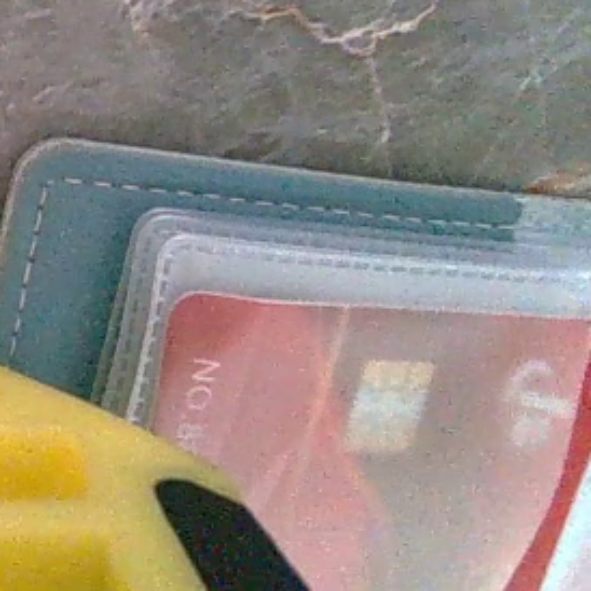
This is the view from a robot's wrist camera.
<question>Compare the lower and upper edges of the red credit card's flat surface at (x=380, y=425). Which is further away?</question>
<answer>Lower</answer>
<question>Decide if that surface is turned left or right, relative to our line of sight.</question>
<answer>Right</answer>
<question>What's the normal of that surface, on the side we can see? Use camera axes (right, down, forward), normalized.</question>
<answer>x=0.54, y=0.43, z=-0.73</answer>
